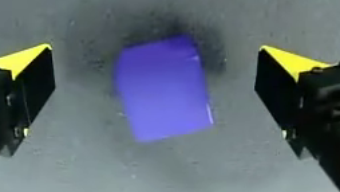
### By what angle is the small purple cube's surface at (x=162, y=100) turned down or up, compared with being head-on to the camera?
27° down

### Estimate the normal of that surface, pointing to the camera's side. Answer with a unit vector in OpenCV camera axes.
x=0.09, y=0.45, z=-0.89

